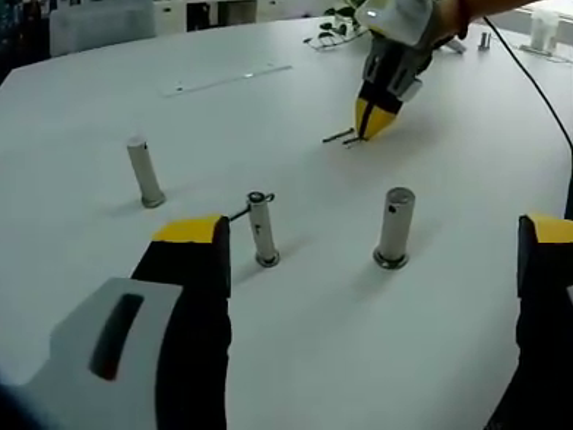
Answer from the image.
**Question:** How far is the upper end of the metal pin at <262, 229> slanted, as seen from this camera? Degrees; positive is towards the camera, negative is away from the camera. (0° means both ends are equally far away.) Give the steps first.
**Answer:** Ends: upper <256, 191>; lower <269, 267>
Axis, lower to upper (right, down, forward): (-0.05, -0.72, -0.70)
Result: 47

